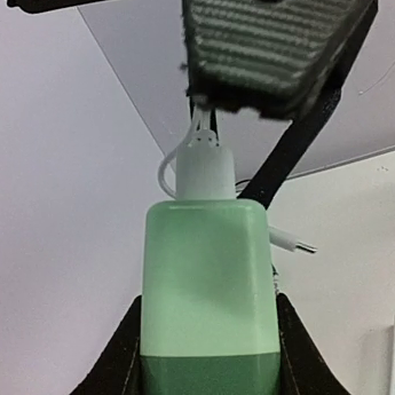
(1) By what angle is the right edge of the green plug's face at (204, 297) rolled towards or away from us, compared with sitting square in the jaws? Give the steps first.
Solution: Normal (right, down, forward): (-0.07, -0.37, -0.93)
Line between the fingertips: (1.00, 0.00, -0.04)
Result: Towards us by 2 degrees.
